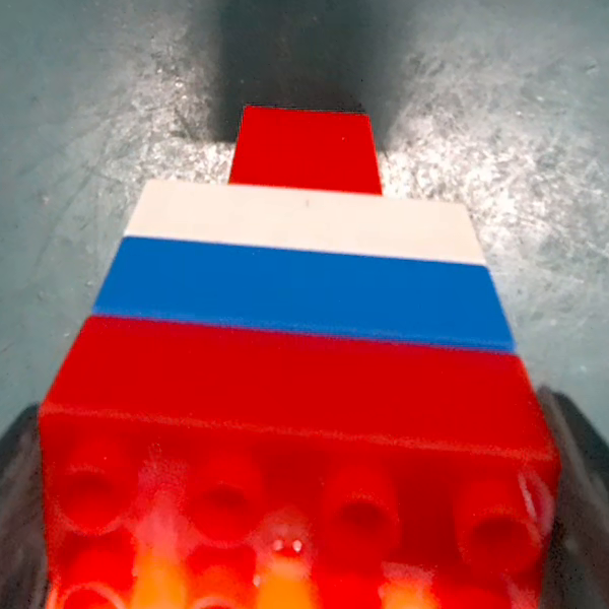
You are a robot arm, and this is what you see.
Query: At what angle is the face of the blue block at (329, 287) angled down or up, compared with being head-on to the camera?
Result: up by 50°
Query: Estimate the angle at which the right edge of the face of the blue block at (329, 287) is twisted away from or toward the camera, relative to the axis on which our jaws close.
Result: away from the camera by 3°
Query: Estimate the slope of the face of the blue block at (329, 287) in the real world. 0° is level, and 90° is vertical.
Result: 86°
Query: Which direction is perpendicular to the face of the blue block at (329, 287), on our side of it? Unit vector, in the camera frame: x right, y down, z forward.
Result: [0.06, -0.75, -0.66]
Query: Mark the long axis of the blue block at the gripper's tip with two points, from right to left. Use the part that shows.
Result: (513, 311) and (99, 273)
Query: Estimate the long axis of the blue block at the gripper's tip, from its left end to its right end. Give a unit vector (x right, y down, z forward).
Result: [1.00, 0.08, -0.01]
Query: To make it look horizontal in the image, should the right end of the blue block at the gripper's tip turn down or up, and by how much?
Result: turn it up by 5°
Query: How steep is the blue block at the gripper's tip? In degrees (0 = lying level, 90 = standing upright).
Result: 1°
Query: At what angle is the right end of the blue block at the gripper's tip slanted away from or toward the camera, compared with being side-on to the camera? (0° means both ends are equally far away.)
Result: 0°
